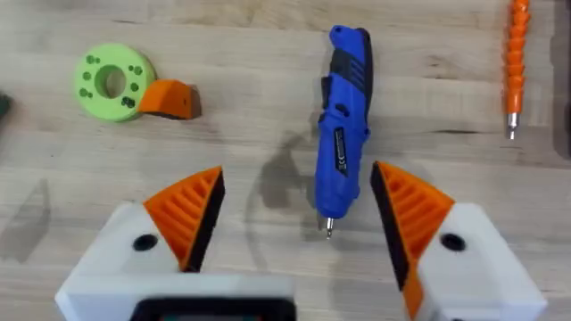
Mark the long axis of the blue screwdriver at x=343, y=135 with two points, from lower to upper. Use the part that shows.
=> x=330, y=238 and x=356, y=26
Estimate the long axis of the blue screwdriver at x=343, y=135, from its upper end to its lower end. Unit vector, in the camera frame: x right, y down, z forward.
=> (-0.13, 0.99, -0.01)
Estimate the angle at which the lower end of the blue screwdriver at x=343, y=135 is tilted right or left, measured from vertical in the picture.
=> 7 degrees left.
